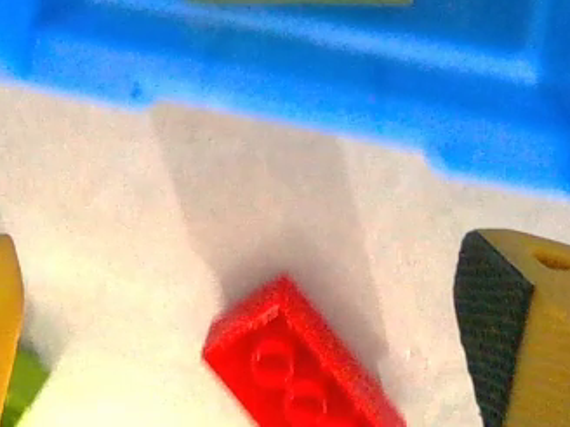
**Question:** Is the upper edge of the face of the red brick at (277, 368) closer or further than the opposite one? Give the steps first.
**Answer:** Normal (right, down, forward): [-0.01, 0.37, -0.93]
Result: Closer.

